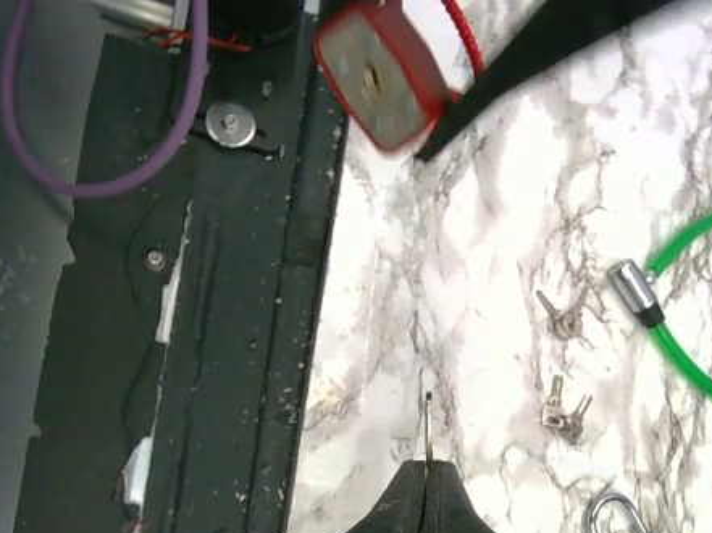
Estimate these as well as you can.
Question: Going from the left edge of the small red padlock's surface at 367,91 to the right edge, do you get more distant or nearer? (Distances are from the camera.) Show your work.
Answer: Normal (right, down, forward): (-0.29, 0.41, -0.86)
Result: Nearer

